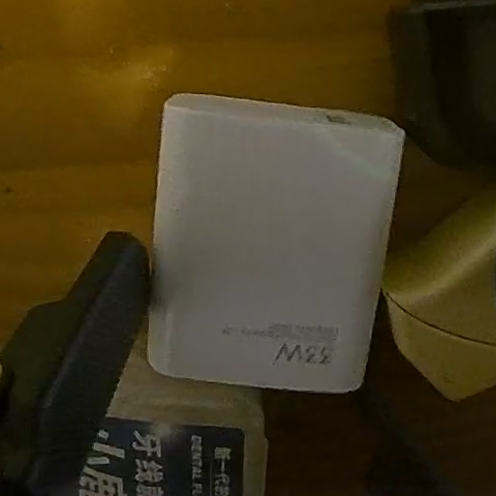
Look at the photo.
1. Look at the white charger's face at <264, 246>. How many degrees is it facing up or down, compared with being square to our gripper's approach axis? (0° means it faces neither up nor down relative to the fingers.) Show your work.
Normal (right, down, forward): [-0.02, 0.34, -0.94]
Fingers: [0.09, -0.51, 0.86]
Result: up by 11 degrees
